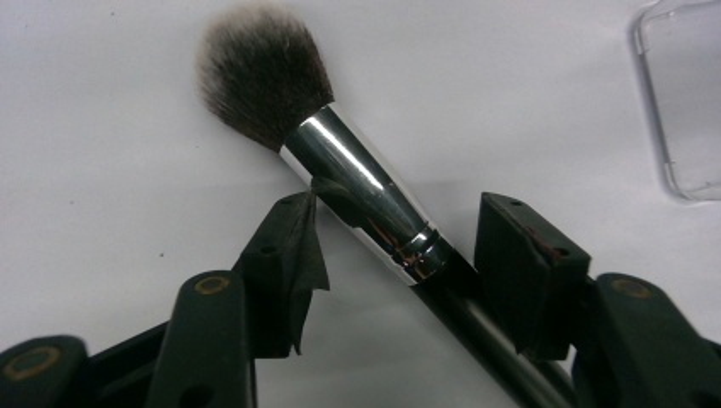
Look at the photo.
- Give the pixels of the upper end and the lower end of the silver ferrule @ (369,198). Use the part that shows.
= (304,122) and (433,274)
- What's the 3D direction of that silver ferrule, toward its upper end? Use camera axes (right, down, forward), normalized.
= [-0.65, -0.76, -0.06]
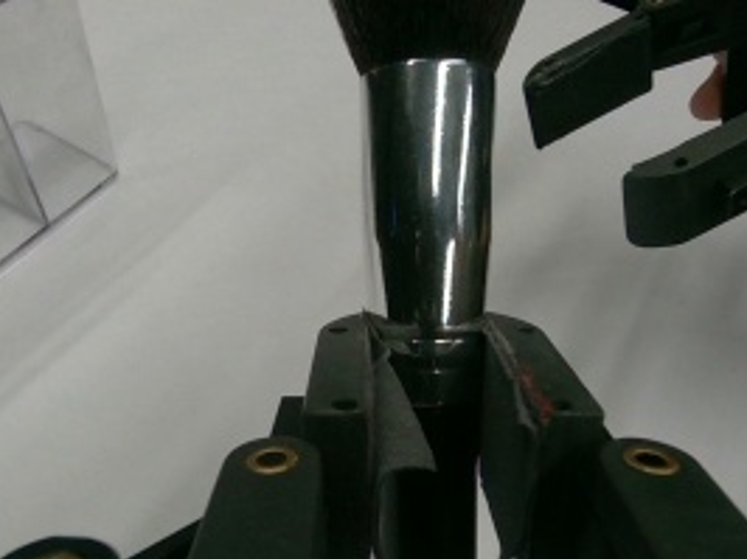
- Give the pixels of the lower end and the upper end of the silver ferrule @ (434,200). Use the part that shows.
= (436,330) and (431,59)
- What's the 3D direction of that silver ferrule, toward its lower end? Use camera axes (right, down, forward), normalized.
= [0.03, 1.00, 0.02]
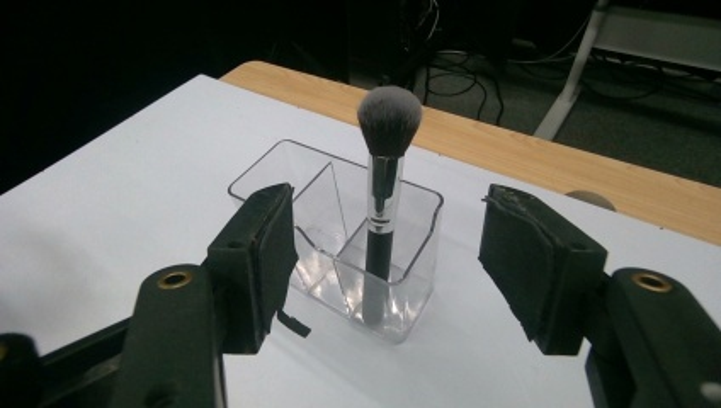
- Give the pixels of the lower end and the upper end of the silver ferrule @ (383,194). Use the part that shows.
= (379,232) and (387,155)
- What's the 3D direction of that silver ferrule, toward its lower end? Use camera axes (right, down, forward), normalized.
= [-0.06, 0.88, 0.48]
